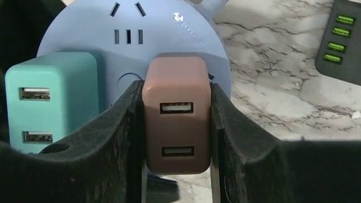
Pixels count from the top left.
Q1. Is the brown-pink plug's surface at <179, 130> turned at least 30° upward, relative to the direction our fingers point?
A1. Yep

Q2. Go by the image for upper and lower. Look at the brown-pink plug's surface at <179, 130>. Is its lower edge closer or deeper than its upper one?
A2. Deeper

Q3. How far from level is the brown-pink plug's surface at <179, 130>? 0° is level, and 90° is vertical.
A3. 23°

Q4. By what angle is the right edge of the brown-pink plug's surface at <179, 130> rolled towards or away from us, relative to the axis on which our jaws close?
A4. 0°

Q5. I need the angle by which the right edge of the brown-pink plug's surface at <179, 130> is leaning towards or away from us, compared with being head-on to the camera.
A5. Towards by 2°

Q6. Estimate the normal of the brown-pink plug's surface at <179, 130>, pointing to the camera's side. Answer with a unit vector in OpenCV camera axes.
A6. x=-0.03, y=0.28, z=-0.96

